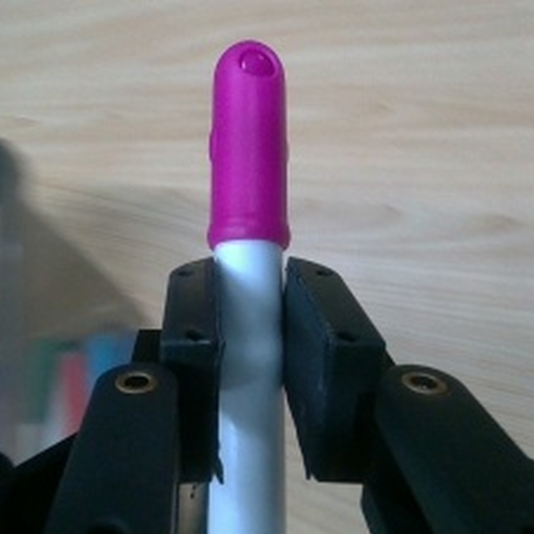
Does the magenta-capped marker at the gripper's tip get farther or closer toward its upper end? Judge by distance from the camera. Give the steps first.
Ends: upper (245,41); lower (253,246)
Axis, lower to upper (right, down, forward): x=-0.04, y=-0.98, z=0.18
Result: farther
